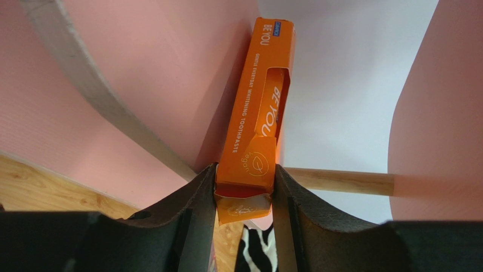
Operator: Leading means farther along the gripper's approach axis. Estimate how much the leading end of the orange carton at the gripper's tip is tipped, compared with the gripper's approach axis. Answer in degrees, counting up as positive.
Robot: 10
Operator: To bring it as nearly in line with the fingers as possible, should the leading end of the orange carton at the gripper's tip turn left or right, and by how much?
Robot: turn it left by 11 deg
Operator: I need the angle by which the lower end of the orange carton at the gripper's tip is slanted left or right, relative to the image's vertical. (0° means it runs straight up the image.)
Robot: left by 12 deg
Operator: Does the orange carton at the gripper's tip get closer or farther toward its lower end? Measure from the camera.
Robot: closer
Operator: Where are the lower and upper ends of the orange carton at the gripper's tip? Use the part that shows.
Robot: column 235, row 226 and column 278, row 19
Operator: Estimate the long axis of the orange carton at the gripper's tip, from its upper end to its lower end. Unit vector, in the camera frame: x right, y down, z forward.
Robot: (-0.20, 0.85, -0.50)
